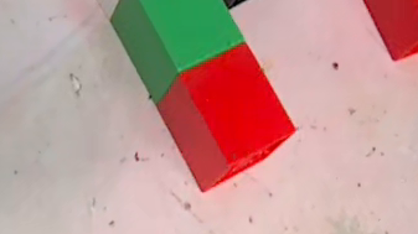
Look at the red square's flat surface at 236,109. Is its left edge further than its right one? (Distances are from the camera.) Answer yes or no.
No

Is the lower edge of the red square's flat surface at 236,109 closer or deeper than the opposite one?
Closer

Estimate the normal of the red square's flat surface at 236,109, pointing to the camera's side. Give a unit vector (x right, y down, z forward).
[0.25, -0.31, -0.92]

